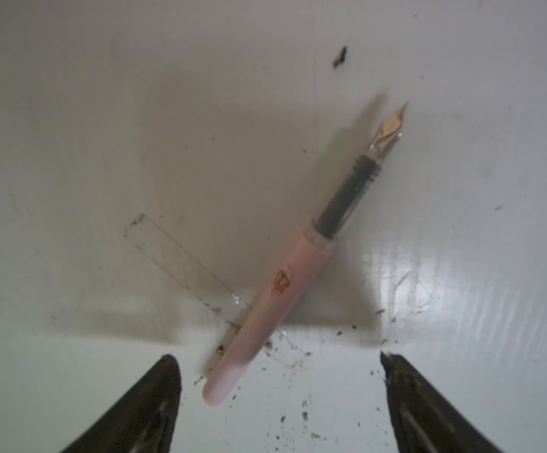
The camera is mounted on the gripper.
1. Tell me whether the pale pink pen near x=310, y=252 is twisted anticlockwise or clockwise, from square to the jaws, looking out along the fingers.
Clockwise
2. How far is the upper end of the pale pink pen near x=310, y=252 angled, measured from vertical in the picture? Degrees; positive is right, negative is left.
34
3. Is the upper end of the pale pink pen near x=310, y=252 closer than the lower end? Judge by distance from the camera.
Yes
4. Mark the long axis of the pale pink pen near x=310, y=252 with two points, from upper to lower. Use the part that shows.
x=410, y=104 and x=207, y=403
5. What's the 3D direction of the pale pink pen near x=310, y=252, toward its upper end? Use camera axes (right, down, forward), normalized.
[0.53, -0.80, -0.27]
